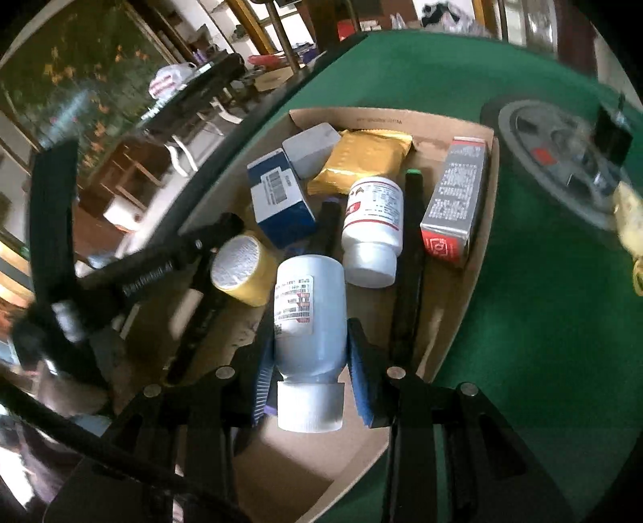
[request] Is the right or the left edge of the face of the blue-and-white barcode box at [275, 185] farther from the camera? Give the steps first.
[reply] Normal (right, down, forward): (-0.27, -0.47, -0.84)
Result: left
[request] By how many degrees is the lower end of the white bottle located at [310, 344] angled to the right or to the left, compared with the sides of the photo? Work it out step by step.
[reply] Ends: lower [309, 432]; upper [311, 254]
Result: left by 1°
